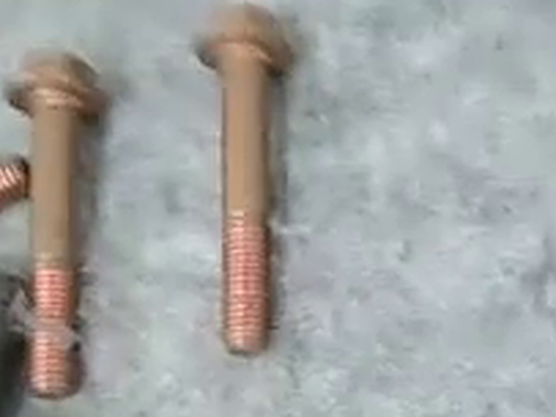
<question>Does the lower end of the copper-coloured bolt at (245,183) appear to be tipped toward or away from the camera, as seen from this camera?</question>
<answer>Toward the camera.</answer>
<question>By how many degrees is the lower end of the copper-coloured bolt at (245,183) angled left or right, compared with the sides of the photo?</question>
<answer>0 deg.</answer>
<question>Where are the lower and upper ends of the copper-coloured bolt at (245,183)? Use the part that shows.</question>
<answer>(245,352) and (245,4)</answer>
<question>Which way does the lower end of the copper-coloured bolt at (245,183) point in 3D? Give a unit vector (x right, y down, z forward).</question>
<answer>x=-0.02, y=0.93, z=-0.37</answer>
